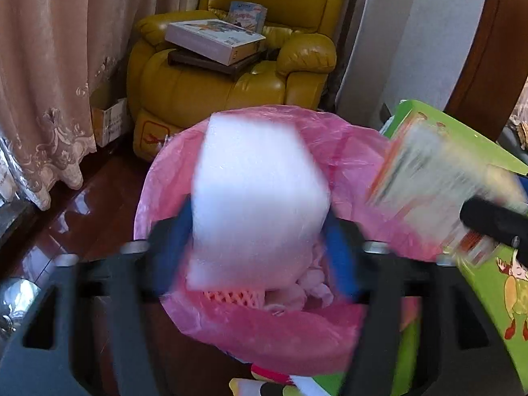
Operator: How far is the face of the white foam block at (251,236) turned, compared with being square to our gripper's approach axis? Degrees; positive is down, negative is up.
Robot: 7
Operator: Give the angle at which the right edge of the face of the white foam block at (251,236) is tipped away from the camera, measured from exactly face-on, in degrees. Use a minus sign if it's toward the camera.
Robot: 4
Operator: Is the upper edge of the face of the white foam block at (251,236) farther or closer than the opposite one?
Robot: closer
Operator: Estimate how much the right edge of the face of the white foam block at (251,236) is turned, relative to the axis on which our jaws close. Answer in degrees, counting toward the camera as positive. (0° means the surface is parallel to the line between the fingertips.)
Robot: -4
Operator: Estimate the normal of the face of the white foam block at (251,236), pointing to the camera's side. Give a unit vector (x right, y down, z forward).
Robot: (0.10, 0.58, -0.81)
